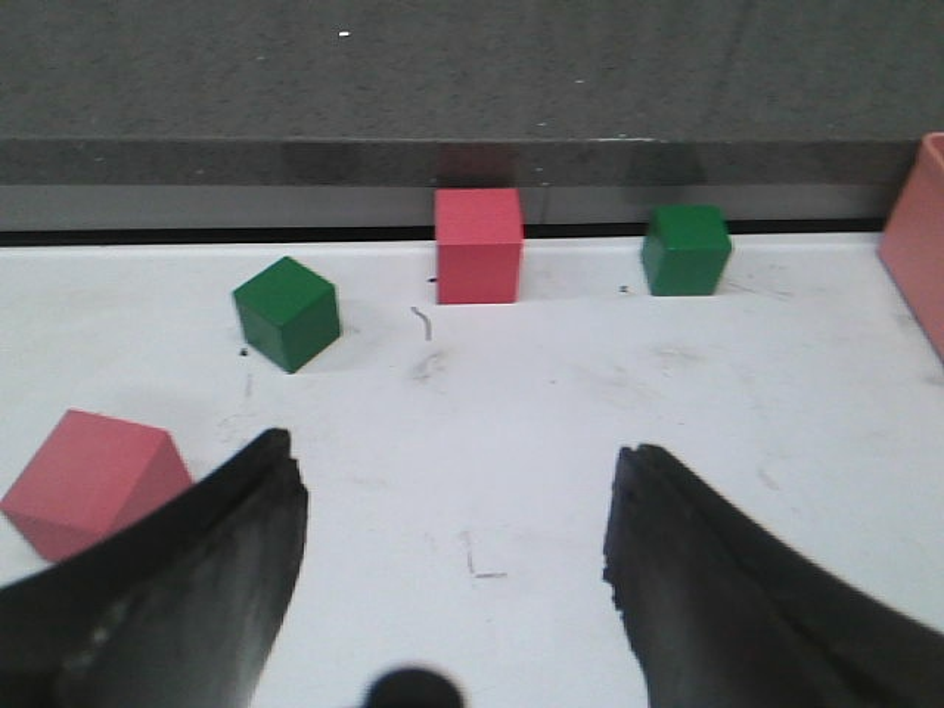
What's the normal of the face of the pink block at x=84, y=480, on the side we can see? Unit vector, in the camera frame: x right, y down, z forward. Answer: [0.04, -0.62, -0.78]
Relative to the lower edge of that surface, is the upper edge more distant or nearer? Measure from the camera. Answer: more distant
